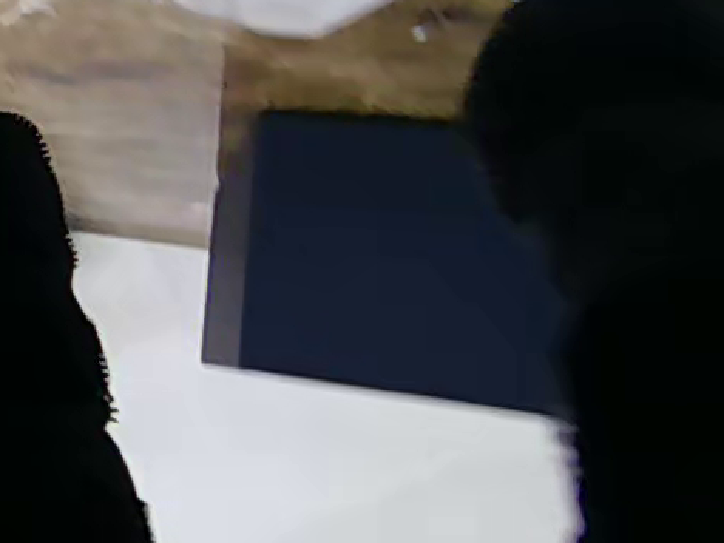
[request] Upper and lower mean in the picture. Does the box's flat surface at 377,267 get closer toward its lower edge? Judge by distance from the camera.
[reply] yes
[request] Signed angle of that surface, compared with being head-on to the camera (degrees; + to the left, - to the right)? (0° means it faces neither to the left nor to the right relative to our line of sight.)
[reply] -12
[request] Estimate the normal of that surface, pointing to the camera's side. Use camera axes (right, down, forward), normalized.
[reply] (0.20, -0.15, -0.97)
